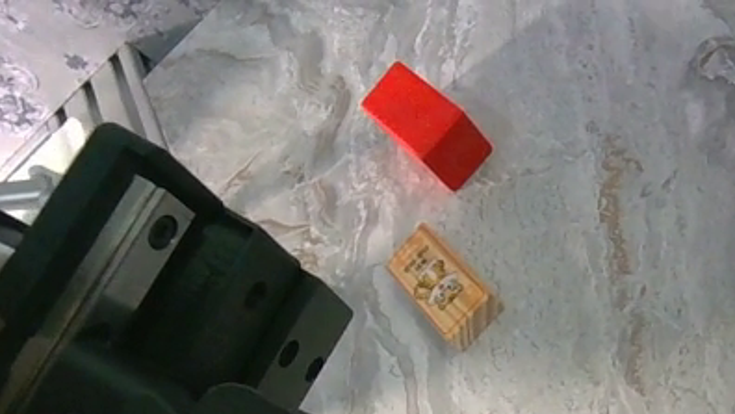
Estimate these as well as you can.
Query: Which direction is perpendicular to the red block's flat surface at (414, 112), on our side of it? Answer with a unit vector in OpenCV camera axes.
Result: [-0.58, -0.47, -0.67]
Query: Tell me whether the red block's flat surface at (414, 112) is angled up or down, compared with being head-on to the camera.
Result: up
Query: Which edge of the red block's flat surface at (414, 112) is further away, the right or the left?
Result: the left edge
